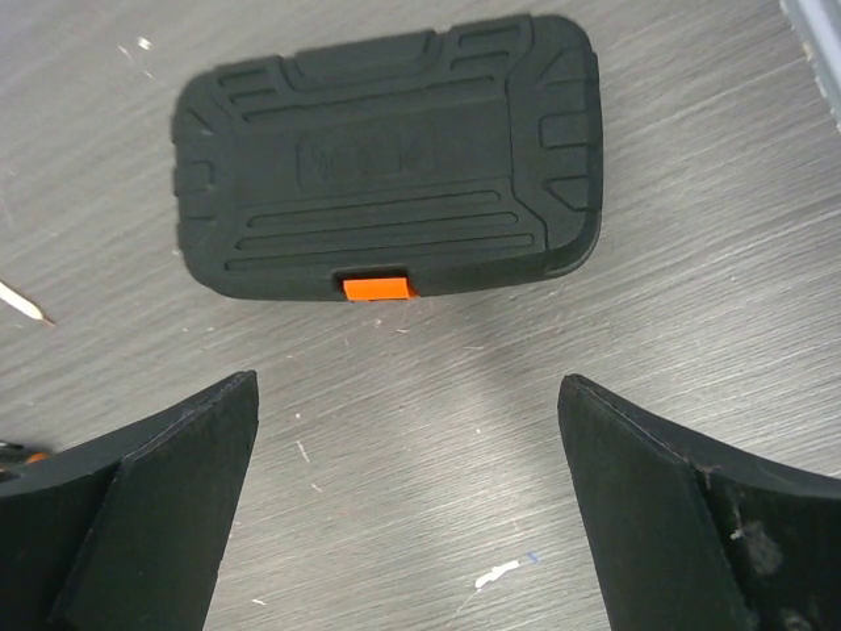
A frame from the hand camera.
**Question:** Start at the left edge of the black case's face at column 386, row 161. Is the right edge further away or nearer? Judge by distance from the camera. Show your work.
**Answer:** Normal (right, down, forward): (-0.20, -0.02, -0.98)
Result: nearer

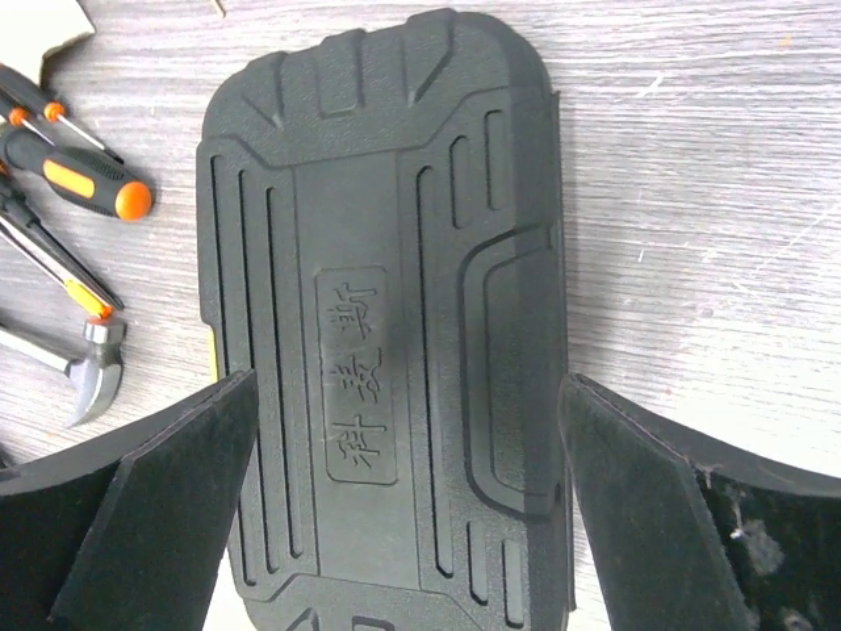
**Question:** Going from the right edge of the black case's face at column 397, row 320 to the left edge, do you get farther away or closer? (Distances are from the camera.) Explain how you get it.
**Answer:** Normal (right, down, forward): (-0.33, 0.06, -0.94)
Result: farther away

